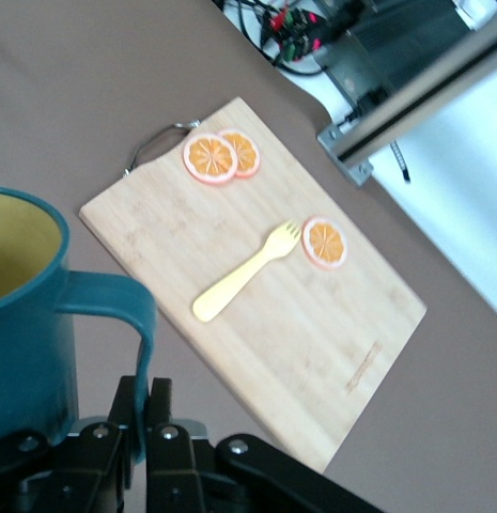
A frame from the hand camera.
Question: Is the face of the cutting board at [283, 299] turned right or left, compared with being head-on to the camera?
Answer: Right

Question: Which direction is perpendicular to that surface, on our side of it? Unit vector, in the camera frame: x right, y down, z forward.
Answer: x=0.47, y=-0.28, z=-0.83

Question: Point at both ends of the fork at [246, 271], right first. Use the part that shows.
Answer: [298, 226] and [195, 315]

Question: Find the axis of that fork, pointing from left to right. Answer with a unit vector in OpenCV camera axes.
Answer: x=0.64, y=-0.54, z=0.54

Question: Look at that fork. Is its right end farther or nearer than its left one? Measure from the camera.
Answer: Farther

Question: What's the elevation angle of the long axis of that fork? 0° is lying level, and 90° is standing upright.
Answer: 1 degree

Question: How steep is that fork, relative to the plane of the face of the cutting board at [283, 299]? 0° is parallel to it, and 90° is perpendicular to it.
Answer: 0 degrees

